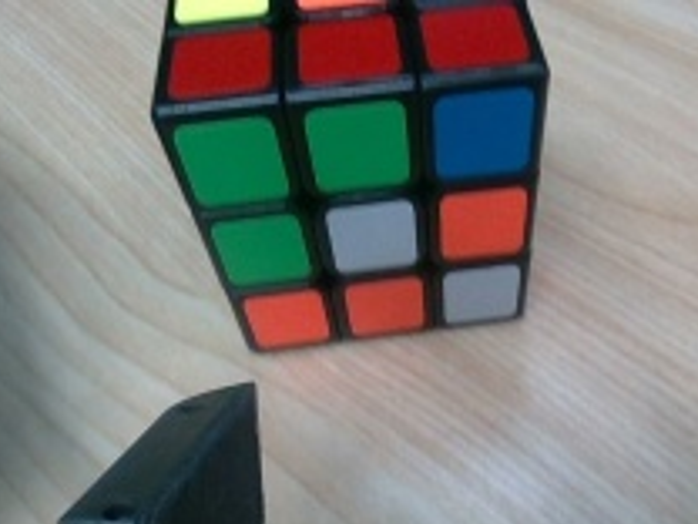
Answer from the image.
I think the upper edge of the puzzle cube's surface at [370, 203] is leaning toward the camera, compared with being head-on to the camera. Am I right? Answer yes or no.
Yes.
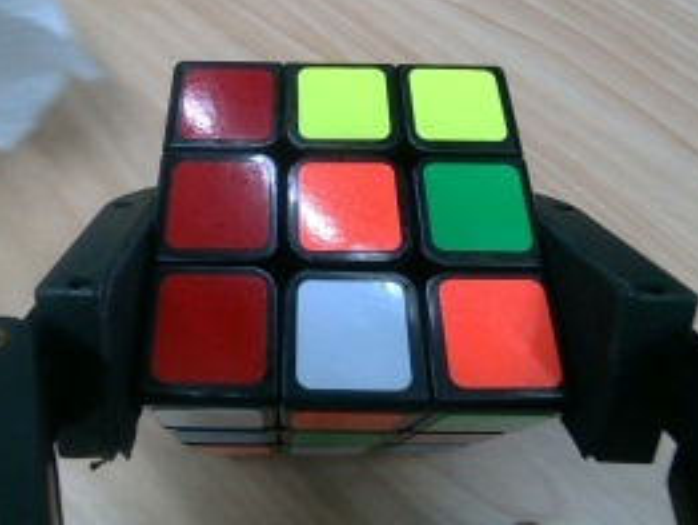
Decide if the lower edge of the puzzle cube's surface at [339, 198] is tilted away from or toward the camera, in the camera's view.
Toward.
